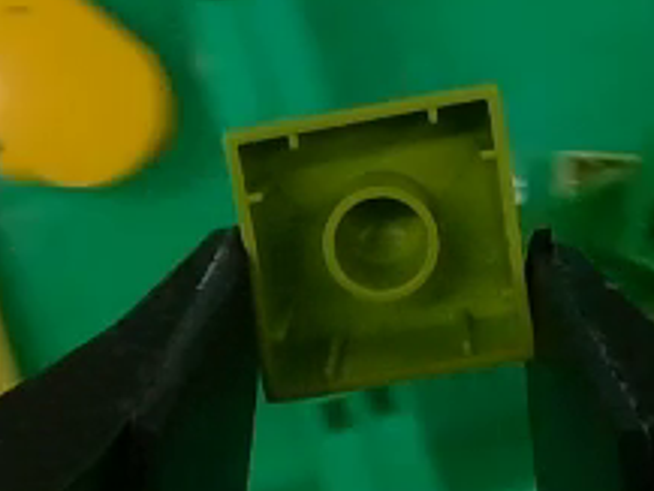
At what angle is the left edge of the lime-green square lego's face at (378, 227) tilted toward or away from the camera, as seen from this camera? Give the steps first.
Normal (right, down, forward): (0.04, 0.06, -1.00)
Result: toward by 5°

